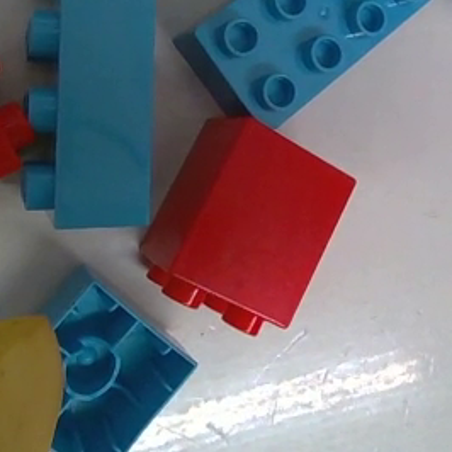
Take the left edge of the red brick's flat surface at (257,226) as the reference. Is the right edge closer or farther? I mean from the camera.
Farther.
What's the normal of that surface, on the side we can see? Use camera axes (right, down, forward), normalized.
[0.30, 0.14, -0.94]
